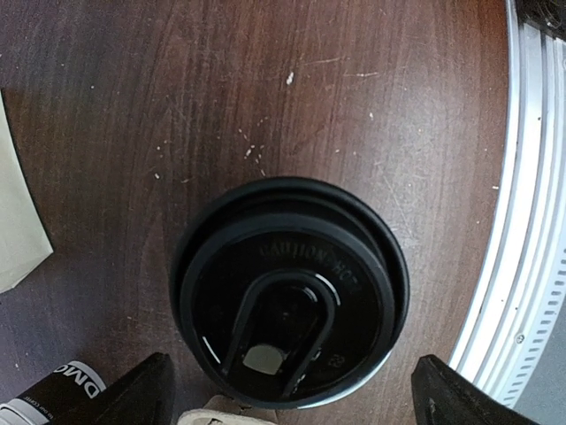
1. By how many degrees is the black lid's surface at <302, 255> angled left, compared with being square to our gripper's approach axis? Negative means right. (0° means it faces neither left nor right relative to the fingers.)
2
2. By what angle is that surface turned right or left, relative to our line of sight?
Left by 1°.
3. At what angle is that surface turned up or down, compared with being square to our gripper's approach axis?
Up by 12°.
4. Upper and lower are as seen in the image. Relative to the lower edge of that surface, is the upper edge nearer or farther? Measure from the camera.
Nearer.
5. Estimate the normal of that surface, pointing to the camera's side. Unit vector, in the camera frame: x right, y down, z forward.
[-0.08, 0.19, -0.98]
